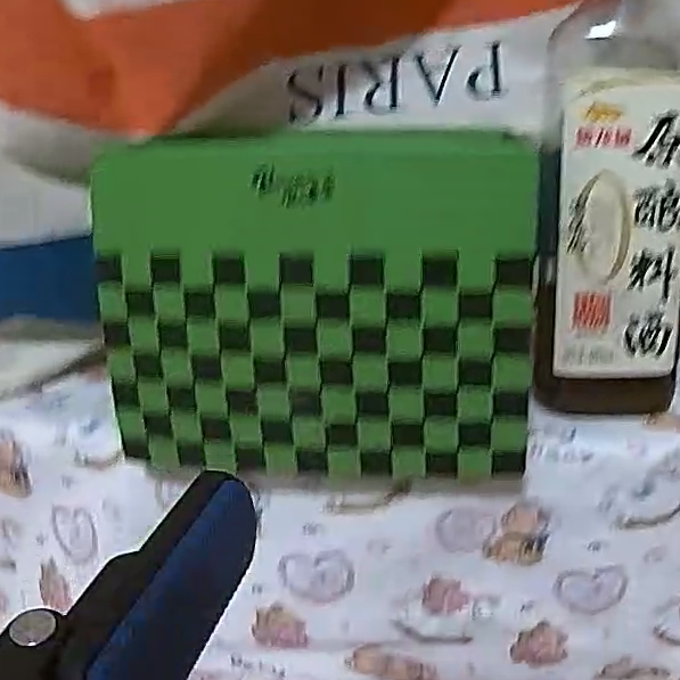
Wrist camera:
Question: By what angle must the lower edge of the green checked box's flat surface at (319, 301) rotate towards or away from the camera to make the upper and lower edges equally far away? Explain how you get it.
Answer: Normal (right, down, forward): x=-0.15, y=0.34, z=-0.93
Result: turn it towards the camera by 17°

